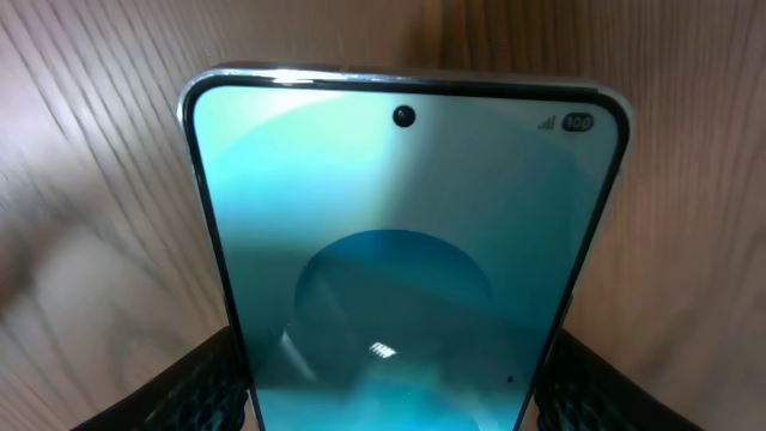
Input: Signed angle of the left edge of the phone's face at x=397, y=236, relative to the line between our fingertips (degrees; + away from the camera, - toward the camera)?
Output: 2
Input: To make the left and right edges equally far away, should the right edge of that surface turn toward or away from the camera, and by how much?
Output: turn it 1 deg away from the camera
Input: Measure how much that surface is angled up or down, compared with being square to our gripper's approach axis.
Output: 4 deg down
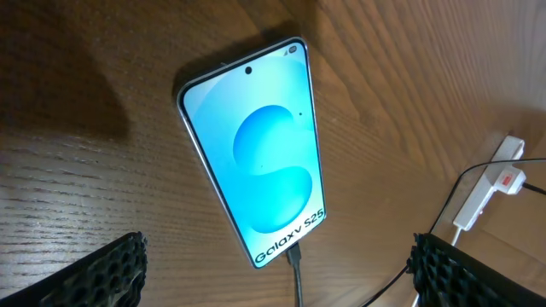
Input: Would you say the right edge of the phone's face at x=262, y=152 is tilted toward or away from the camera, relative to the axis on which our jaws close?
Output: away from the camera
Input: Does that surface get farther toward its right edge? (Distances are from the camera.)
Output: yep
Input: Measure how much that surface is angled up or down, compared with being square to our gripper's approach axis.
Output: 4 deg down
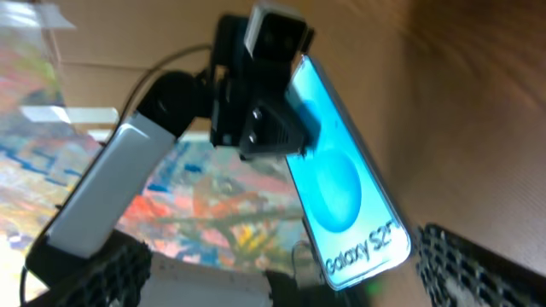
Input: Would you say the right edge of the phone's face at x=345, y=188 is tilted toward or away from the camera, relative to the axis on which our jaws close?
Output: toward the camera
